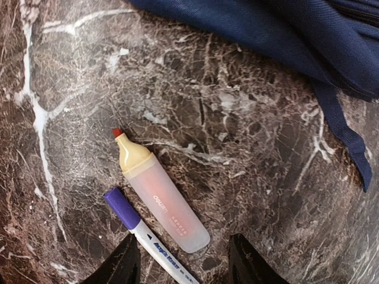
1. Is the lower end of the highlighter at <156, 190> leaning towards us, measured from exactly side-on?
no
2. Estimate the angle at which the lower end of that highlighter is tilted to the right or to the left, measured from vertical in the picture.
36° to the right
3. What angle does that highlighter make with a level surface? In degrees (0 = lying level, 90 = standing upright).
2°
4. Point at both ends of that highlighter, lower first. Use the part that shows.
<201, 249> and <114, 128>
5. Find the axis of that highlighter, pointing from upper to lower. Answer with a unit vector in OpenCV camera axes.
(0.52, 0.83, 0.17)
